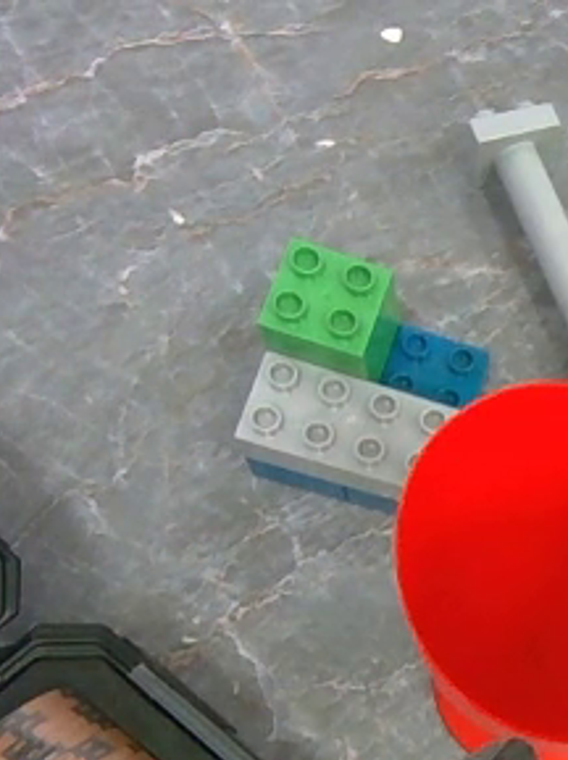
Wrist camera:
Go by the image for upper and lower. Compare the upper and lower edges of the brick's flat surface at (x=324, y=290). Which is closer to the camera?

lower

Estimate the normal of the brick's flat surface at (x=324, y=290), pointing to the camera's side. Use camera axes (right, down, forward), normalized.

x=-0.15, y=-0.30, z=-0.94

